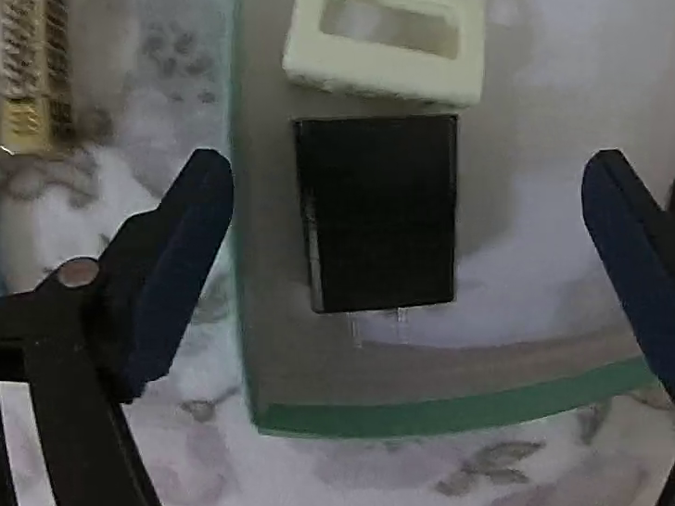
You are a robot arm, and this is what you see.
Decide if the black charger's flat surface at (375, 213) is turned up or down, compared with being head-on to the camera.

down

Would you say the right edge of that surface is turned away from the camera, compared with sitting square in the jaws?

yes

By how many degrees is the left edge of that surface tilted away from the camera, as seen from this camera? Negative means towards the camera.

-10

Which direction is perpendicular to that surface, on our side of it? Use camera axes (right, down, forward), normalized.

(0.11, 0.22, -0.97)

